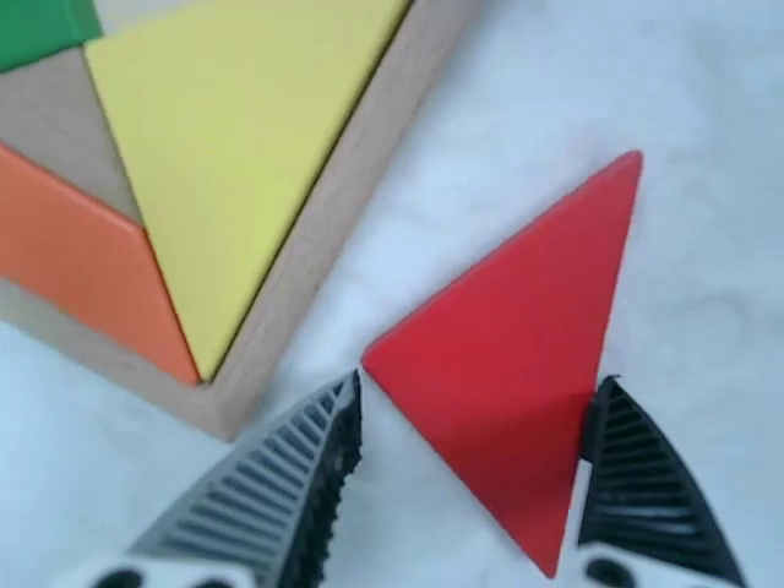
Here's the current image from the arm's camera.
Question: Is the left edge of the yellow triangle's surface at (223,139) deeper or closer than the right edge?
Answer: Deeper.

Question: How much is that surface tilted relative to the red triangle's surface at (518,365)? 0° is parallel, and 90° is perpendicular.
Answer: 3°.

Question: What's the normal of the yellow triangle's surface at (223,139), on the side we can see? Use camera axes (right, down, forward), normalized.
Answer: x=-0.11, y=0.23, z=-0.97

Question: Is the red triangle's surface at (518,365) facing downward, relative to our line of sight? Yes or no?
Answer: Yes.

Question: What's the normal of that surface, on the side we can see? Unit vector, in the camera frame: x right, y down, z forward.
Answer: x=-0.10, y=0.28, z=-0.95

